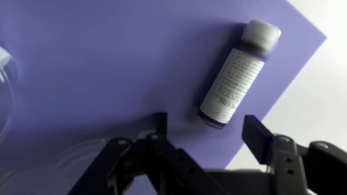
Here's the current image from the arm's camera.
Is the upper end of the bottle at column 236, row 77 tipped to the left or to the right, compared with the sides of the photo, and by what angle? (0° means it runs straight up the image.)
Right by 30°
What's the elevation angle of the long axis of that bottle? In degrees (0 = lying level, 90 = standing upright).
2°
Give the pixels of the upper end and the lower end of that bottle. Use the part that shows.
column 268, row 23 and column 209, row 125
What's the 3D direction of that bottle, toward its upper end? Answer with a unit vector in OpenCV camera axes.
x=0.43, y=-0.87, z=-0.24
